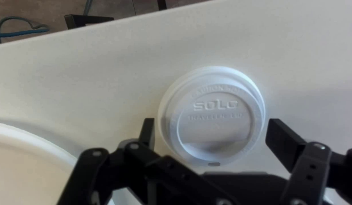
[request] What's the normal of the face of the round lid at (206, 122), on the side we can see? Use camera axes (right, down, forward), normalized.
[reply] x=0.07, y=0.41, z=-0.91
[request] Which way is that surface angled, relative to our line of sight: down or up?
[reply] down
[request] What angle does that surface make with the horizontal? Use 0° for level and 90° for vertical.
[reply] 4°
